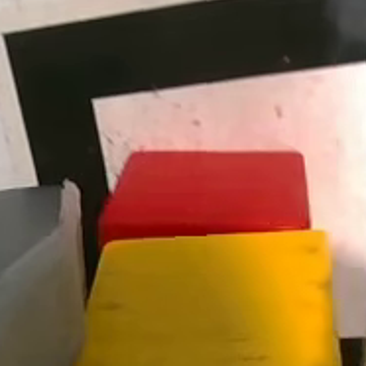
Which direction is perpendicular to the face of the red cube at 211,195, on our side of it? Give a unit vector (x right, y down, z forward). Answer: (-0.03, -0.92, -0.38)
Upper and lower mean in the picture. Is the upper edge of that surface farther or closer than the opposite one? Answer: Farther
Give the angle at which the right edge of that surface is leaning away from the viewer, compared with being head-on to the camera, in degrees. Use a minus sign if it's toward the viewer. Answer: -1
